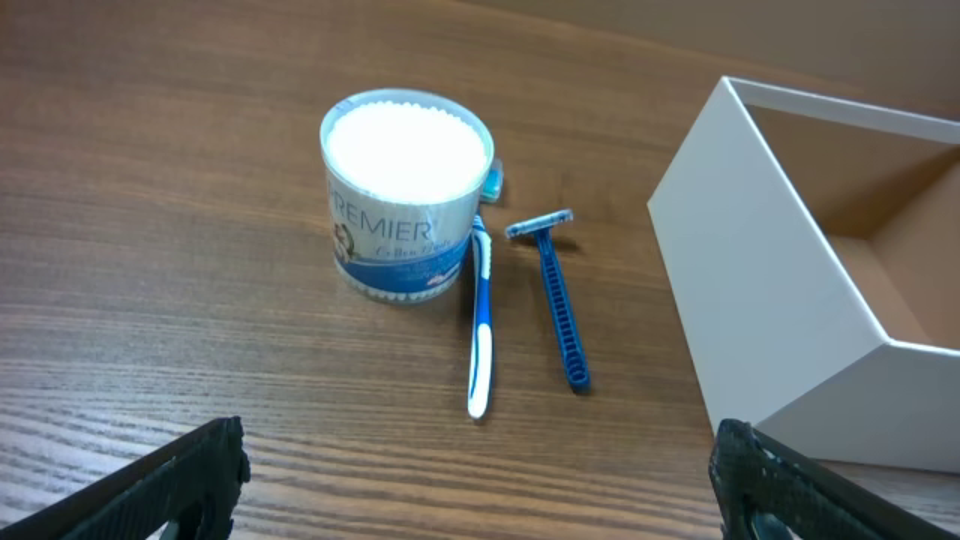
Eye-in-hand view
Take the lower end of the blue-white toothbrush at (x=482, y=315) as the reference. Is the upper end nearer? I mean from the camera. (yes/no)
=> No
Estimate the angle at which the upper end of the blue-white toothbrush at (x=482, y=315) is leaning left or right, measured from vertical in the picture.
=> 0 deg
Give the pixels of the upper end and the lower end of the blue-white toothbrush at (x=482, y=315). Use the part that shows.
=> (x=482, y=215) and (x=481, y=419)
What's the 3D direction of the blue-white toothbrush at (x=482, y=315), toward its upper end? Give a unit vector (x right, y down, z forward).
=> x=0.01, y=-0.79, z=0.62
